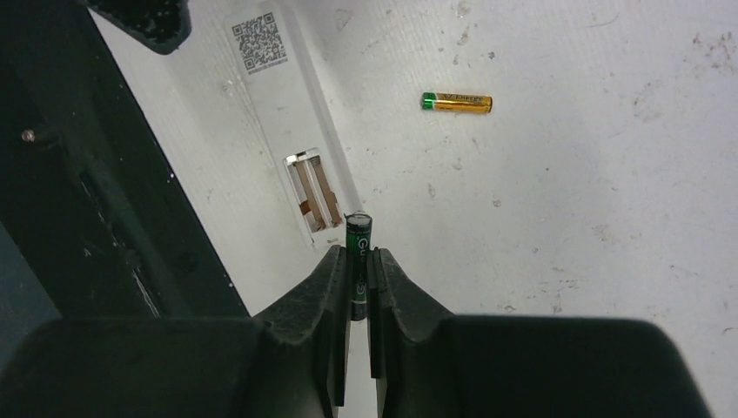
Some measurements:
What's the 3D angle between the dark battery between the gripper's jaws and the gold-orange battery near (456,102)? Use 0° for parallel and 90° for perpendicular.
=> 88°
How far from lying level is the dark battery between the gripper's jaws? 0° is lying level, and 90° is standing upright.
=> 1°
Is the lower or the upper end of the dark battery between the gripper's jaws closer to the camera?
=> upper
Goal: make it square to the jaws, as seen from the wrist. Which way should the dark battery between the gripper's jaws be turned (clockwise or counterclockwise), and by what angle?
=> turn it counterclockwise by 1°
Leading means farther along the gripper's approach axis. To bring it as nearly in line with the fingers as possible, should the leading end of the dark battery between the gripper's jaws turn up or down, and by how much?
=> turn it down by 53°
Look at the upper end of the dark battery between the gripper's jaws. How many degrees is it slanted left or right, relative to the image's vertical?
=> 0°
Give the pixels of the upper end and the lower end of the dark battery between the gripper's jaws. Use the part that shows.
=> (358,211) and (357,320)
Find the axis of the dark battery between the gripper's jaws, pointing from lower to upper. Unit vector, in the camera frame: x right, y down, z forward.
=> [0.01, -0.97, -0.23]
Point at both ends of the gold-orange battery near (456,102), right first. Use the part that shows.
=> (492,105) and (421,100)
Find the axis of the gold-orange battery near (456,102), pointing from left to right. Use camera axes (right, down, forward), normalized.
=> [1.00, 0.06, -0.01]
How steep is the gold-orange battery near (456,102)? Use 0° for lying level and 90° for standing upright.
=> 0°
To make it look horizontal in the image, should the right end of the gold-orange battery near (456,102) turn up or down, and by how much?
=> turn it up by 3°
